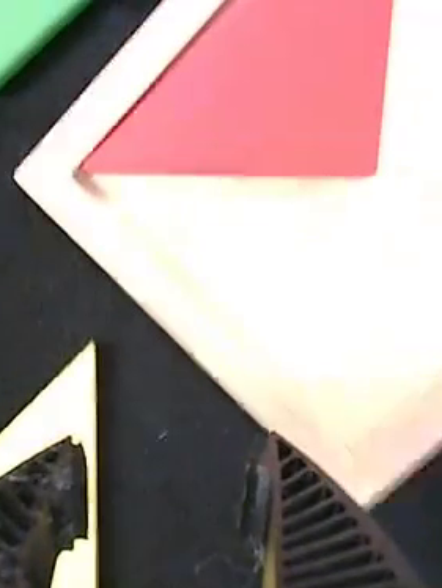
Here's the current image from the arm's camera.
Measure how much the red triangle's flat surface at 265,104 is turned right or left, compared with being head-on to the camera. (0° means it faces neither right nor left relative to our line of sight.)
Right by 8 degrees
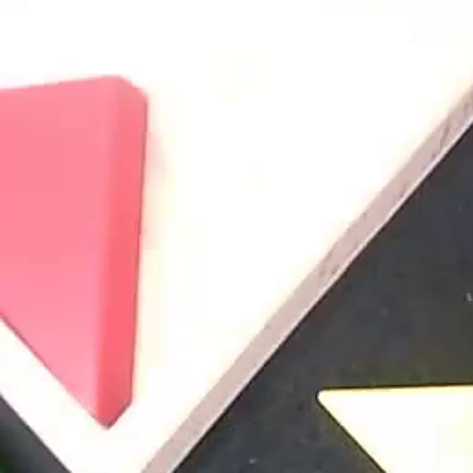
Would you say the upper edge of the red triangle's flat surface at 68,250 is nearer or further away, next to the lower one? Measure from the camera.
Further away
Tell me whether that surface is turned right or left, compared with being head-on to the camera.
Left
